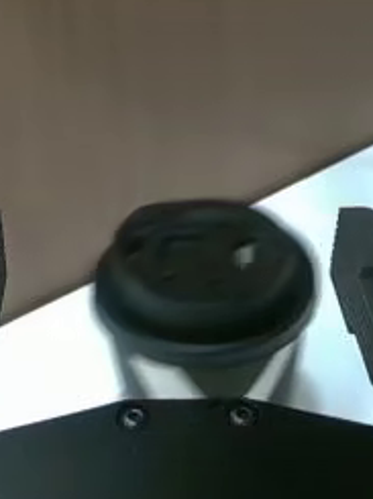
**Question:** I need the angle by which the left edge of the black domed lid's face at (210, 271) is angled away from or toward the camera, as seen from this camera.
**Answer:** 1° toward the camera

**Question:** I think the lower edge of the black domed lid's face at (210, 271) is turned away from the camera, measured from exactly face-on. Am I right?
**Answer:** nope

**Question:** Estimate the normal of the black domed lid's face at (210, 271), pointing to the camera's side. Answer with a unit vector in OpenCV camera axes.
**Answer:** x=-0.01, y=-0.78, z=-0.63

